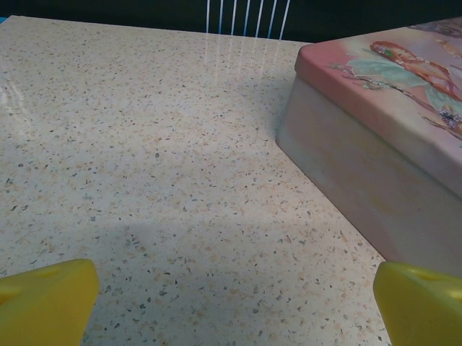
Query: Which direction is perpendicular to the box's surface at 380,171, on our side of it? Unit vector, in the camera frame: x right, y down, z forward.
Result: (-0.86, 0.35, -0.38)
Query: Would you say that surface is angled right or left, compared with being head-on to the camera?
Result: left
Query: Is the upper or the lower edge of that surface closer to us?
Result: the upper edge
